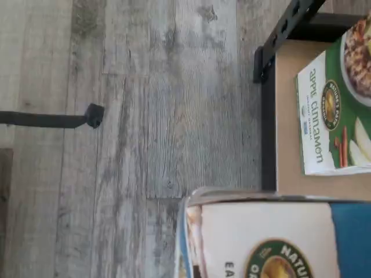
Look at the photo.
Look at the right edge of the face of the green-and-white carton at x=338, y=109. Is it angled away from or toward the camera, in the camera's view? toward
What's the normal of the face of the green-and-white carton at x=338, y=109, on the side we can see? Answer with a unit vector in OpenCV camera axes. [-1.00, 0.02, -0.09]
